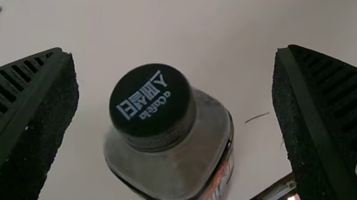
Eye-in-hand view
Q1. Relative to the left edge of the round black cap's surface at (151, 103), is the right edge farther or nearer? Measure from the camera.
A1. Nearer

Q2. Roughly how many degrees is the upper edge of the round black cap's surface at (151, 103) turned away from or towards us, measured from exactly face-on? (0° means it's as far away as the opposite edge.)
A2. 25° away from us

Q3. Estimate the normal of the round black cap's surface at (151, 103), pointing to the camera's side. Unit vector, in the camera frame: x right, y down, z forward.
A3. (-0.15, -0.43, -0.89)

